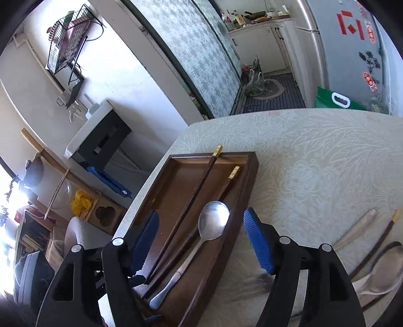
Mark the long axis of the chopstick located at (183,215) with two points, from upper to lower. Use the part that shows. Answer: (221,144) and (144,283)
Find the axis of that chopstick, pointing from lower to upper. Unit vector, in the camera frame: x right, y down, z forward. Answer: [0.46, -0.82, 0.33]
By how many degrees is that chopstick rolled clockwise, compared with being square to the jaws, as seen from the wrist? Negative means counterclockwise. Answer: 32
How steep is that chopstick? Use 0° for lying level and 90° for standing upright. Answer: 5°
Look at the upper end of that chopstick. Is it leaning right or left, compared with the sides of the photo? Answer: Right
